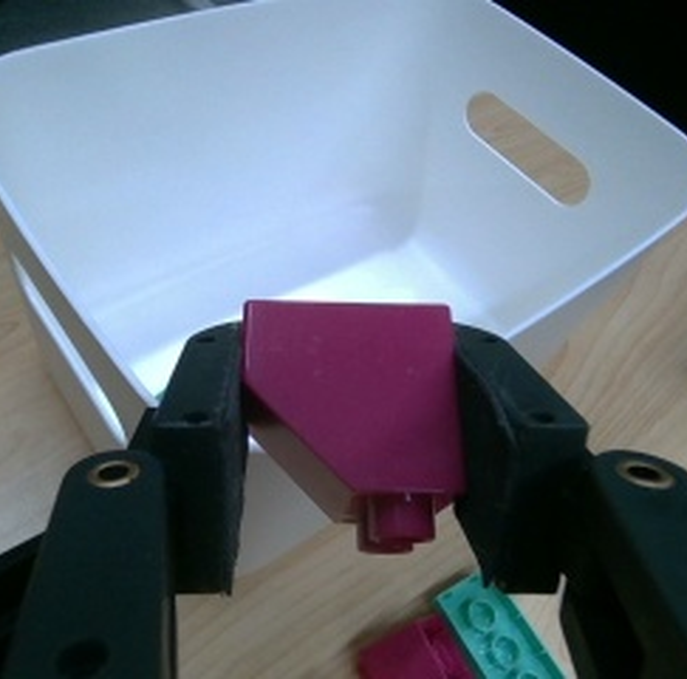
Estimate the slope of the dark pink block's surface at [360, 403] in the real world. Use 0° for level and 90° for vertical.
15°
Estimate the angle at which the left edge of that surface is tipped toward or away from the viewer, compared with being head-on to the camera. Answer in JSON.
{"direction": "toward", "degrees": 6}
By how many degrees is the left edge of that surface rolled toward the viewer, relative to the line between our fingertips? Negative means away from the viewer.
-1
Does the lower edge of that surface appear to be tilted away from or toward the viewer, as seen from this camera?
toward
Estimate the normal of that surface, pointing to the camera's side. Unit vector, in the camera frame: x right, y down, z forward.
(0.08, -0.41, -0.91)
